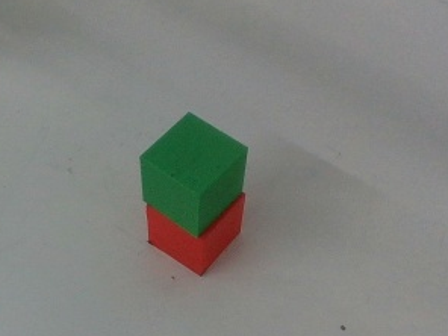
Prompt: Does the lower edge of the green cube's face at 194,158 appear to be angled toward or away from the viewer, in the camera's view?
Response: toward

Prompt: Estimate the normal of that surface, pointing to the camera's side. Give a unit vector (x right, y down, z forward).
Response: x=0.03, y=-0.60, z=-0.80

